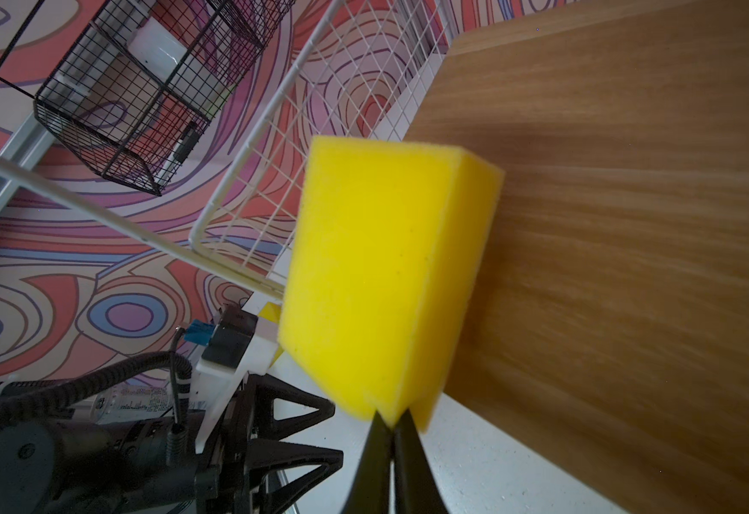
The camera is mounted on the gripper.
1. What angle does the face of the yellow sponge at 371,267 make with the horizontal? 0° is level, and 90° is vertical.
23°
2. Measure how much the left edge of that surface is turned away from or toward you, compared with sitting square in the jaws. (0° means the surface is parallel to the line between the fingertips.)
35° away
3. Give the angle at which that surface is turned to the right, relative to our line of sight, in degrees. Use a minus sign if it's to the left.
-38
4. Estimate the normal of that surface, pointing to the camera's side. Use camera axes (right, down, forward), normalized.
[-0.61, -0.04, -0.79]
